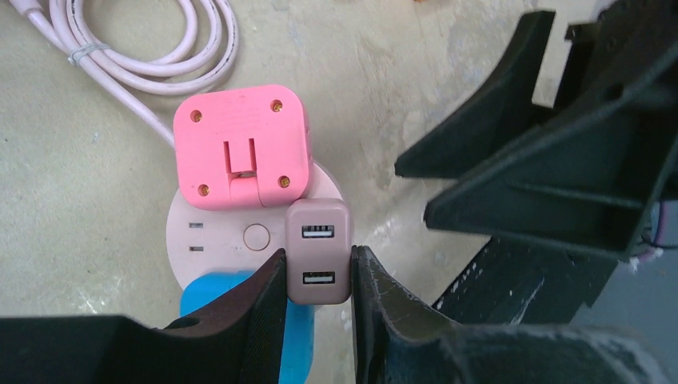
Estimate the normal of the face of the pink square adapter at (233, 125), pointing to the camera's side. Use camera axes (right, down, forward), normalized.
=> x=-0.07, y=0.00, z=-1.00
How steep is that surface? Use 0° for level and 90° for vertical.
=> 25 degrees
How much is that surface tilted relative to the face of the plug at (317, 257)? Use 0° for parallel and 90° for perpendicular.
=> 5 degrees
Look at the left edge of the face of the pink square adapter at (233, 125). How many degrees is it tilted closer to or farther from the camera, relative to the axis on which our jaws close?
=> 4 degrees farther
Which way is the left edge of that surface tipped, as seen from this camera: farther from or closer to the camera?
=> farther
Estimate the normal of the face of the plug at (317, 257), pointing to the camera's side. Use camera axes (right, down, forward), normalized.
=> x=0.00, y=0.04, z=-1.00
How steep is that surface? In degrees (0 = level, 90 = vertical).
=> 23 degrees
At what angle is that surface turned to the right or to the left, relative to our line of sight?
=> 4 degrees left
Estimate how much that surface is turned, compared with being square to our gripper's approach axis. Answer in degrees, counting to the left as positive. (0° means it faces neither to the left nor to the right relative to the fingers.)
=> 0
